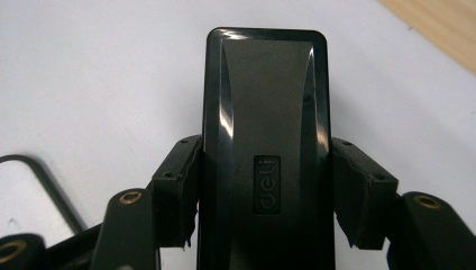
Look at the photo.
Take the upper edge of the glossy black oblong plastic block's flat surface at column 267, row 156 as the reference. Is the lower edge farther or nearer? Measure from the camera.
nearer
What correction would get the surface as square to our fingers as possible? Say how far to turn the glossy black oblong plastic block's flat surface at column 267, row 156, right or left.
turn it right by 1°
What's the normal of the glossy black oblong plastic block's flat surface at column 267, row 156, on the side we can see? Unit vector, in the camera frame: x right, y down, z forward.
(-0.01, -0.23, -0.97)
